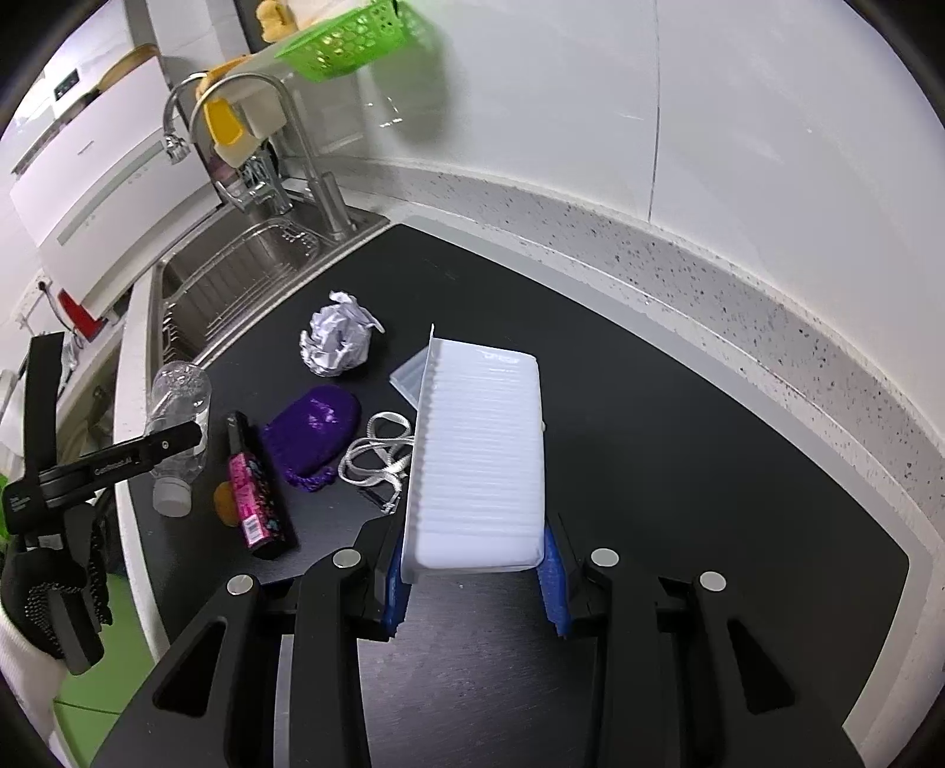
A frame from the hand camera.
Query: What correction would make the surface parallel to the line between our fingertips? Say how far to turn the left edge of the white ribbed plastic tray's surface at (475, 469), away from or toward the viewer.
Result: turn it 8 degrees away from the viewer
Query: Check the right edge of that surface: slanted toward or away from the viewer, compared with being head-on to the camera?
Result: away
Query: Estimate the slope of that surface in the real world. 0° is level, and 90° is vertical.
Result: 17 degrees
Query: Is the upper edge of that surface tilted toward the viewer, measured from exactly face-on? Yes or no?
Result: no
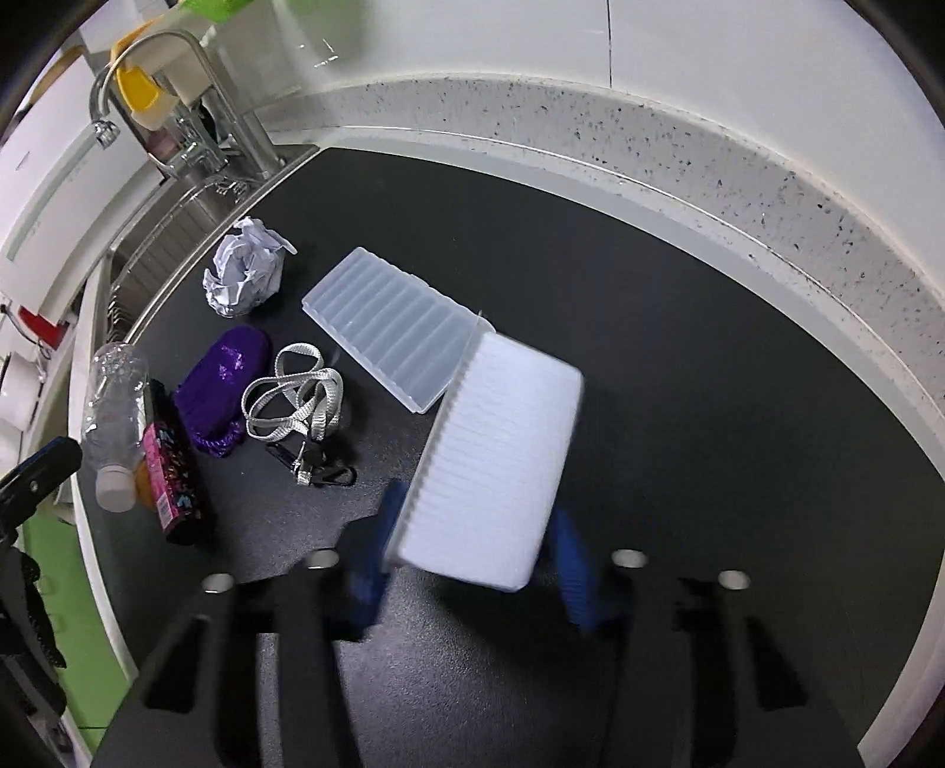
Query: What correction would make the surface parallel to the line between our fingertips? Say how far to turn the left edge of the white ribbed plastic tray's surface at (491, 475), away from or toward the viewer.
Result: turn it 4 degrees away from the viewer
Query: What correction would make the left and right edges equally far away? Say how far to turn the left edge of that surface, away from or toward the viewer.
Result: turn it 7 degrees away from the viewer
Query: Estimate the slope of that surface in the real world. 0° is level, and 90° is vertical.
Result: 16 degrees
